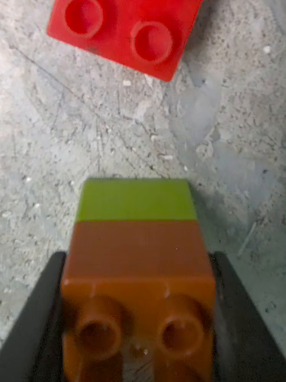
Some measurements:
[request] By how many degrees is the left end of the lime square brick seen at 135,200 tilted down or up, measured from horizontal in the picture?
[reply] 1° down
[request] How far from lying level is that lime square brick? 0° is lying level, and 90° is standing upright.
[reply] 5°
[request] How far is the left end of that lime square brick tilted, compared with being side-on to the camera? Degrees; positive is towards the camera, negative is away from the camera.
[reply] 4
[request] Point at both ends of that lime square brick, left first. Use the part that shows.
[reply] 76,201 and 195,198
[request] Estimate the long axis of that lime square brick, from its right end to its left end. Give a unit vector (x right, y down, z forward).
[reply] [-1.00, 0.03, -0.09]
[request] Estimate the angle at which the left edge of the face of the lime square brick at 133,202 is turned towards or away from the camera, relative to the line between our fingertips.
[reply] 0°
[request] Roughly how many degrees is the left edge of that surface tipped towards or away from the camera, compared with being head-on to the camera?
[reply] 2° towards the camera
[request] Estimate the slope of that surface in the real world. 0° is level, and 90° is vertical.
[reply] 89°
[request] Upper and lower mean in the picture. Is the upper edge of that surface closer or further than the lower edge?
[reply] further
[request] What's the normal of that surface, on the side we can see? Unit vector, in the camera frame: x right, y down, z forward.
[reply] [0.02, -0.87, -0.49]
